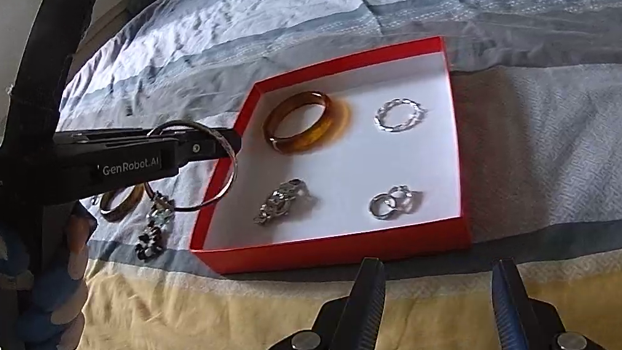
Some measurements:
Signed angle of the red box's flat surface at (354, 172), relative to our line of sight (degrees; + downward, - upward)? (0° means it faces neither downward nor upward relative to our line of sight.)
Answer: -42
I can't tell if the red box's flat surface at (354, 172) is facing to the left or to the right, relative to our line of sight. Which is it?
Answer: Left
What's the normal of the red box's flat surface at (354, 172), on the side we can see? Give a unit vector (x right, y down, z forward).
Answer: [-0.42, -0.62, -0.66]
